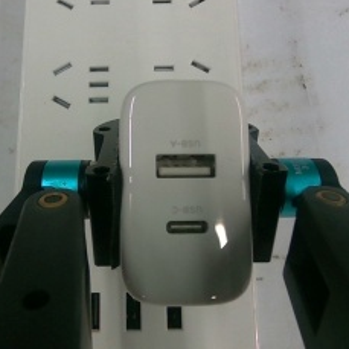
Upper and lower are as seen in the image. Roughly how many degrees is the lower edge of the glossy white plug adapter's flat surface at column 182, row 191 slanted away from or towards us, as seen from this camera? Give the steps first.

Normal (right, down, forward): x=0.05, y=-0.12, z=-0.99
Result: towards us by 4°

